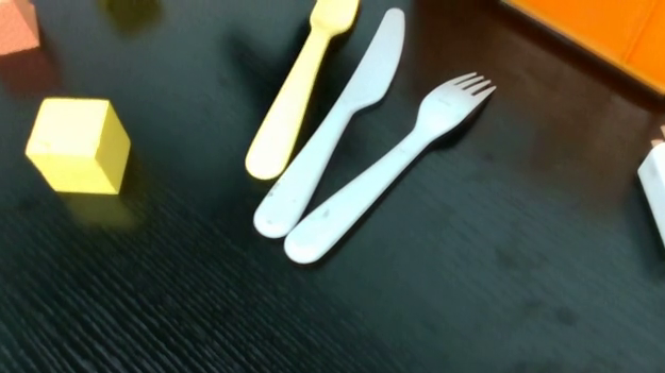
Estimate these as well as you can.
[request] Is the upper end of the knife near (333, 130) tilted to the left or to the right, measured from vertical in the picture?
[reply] Right.
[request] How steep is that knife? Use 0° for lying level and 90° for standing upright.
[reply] 1°.
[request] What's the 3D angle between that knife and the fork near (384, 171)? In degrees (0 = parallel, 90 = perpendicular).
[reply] 14°.
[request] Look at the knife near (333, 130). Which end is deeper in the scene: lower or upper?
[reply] Upper.
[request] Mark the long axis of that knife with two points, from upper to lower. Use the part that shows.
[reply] (409, 16) and (263, 235)
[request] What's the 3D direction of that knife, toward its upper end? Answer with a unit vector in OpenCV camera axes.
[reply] (0.48, -0.74, 0.48)
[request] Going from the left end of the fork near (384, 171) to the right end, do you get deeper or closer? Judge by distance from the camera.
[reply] Deeper.
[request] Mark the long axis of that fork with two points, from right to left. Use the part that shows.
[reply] (484, 74) and (292, 260)
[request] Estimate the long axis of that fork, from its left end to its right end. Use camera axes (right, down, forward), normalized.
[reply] (0.68, -0.63, 0.37)
